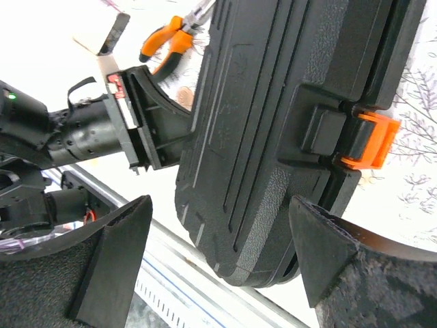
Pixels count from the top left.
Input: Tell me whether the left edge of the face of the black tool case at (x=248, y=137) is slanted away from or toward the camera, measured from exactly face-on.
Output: away from the camera
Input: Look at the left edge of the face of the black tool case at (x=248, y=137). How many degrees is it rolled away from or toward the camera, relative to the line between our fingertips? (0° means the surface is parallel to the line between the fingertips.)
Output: away from the camera by 54 degrees
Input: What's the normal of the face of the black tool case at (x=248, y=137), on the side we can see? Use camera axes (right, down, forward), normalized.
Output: (-0.82, -0.03, -0.57)
